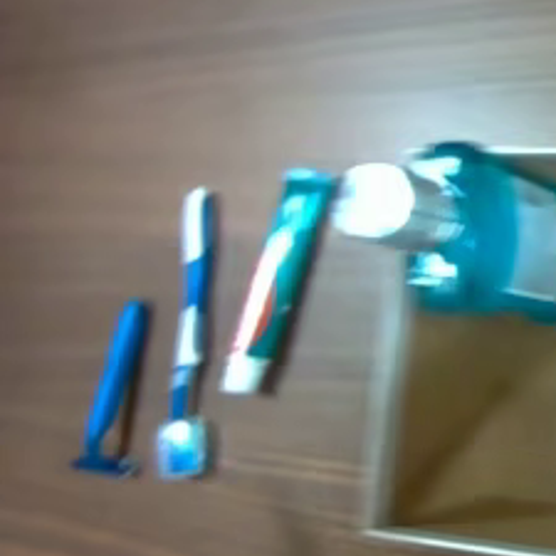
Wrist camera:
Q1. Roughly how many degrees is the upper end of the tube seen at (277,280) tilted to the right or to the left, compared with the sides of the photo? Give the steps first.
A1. Ends: upper (313,171); lower (240,395)
Result: 18 deg to the right

